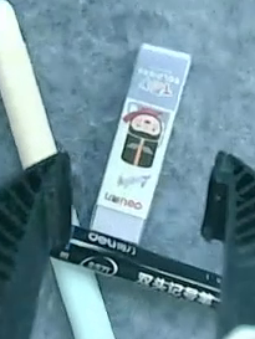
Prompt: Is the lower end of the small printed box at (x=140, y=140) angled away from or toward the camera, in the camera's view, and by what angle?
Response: 7° away.

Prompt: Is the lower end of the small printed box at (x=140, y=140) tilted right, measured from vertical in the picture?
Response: No.

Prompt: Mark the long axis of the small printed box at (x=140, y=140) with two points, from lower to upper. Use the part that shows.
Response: (x=113, y=236) and (x=166, y=48)

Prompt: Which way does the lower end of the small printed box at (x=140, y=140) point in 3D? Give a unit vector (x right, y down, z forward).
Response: x=-0.27, y=0.95, z=0.16

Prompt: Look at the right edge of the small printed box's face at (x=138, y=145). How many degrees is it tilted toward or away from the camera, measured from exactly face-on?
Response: 5° toward.

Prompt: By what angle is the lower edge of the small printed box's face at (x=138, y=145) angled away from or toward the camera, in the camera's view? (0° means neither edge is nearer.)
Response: 6° away.

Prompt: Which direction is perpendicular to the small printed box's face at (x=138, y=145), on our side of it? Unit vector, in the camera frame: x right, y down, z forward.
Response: x=-0.10, y=0.14, z=-0.98

